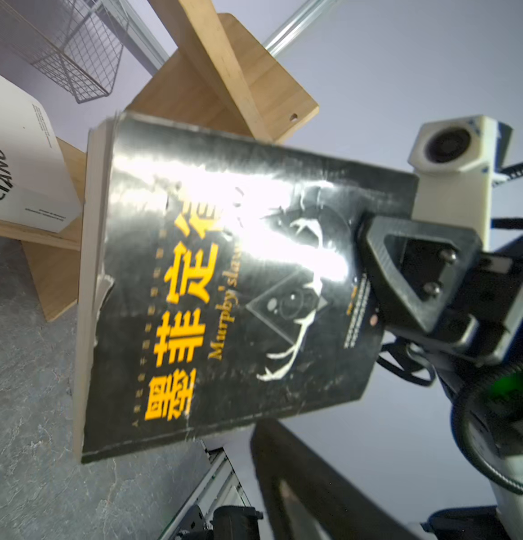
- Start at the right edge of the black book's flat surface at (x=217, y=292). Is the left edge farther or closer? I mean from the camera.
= Closer
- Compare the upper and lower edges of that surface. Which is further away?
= Lower
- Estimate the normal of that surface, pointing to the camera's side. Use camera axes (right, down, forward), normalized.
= [0.74, 0.23, -0.63]
